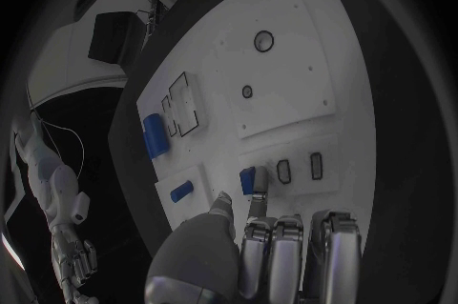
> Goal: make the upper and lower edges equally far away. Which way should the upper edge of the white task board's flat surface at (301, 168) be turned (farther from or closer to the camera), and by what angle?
Turn it 16° farther from the camera
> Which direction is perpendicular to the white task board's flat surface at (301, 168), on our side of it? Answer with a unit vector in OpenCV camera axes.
[-0.47, 0.21, -0.86]
